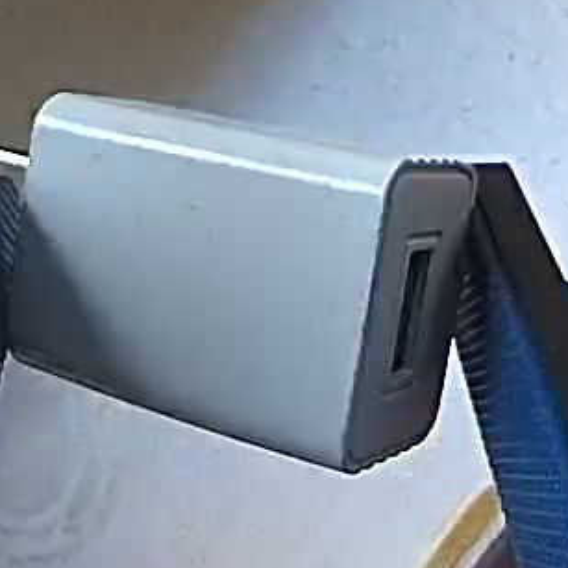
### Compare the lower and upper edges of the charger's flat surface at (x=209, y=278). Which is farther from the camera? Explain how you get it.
Normal (right, down, forward): (-0.47, 0.14, -0.87)
Result: The lower edge

